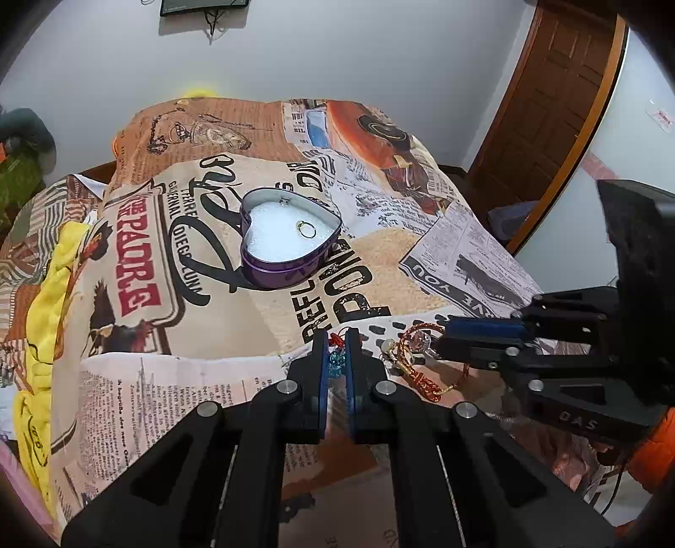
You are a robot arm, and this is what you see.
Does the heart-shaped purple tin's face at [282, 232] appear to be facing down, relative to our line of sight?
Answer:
no
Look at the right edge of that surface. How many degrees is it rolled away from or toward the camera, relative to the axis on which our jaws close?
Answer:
12 degrees away
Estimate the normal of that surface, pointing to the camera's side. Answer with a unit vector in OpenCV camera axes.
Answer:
[0.22, -0.61, -0.76]
